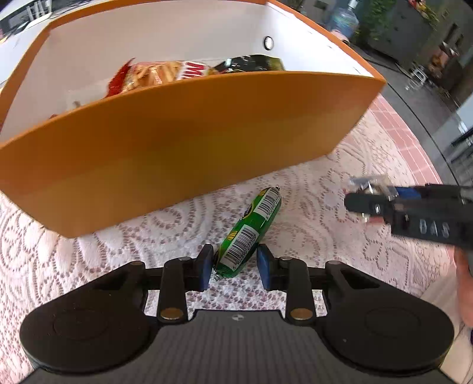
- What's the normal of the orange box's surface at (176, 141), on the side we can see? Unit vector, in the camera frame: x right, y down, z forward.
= x=0.43, y=0.83, z=-0.35
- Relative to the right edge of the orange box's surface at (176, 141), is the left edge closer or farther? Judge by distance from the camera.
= Closer
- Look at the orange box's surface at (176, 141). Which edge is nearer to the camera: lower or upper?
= Upper
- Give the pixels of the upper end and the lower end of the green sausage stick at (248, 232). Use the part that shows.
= (278, 187) and (217, 277)
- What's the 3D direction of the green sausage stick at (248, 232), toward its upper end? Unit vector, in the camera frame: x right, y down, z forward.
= x=0.50, y=-0.59, z=0.63
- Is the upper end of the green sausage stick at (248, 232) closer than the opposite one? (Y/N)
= N
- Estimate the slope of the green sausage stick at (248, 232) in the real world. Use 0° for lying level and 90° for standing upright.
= 10 deg
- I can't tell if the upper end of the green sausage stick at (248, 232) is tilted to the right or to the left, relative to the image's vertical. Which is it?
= Right
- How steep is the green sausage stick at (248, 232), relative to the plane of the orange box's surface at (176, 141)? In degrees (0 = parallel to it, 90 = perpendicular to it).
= 30 deg
